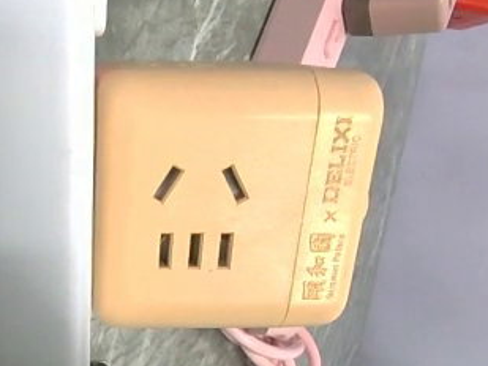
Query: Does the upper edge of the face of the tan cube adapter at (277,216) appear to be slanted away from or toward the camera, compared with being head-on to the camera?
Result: toward
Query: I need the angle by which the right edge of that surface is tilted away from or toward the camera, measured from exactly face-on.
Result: 21 degrees away
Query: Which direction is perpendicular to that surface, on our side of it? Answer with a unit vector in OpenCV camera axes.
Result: [0.30, 0.19, -0.93]
